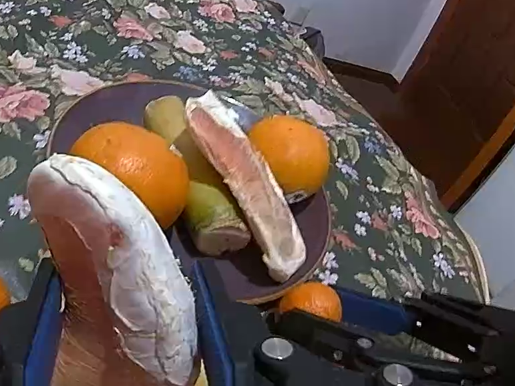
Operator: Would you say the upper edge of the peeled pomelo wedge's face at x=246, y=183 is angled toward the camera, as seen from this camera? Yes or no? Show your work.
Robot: Normal (right, down, forward): x=0.69, y=-0.42, z=-0.60
Result: No.
